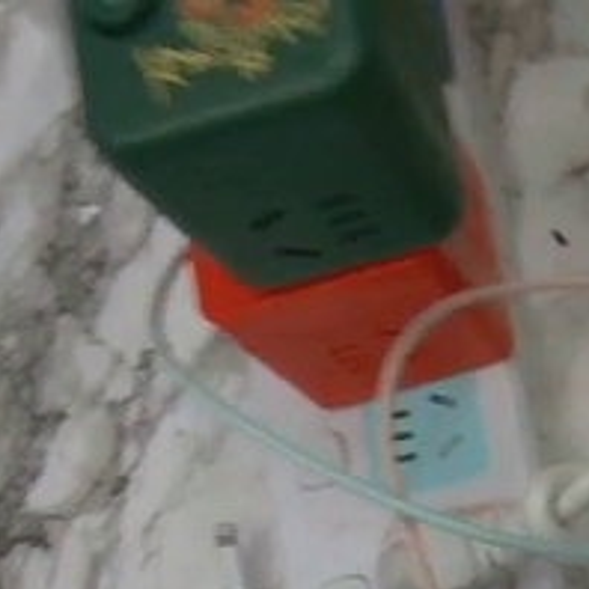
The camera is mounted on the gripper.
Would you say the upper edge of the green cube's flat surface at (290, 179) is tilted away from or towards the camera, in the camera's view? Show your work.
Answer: Normal (right, down, forward): (0.12, 0.85, -0.51)
Result: Towards
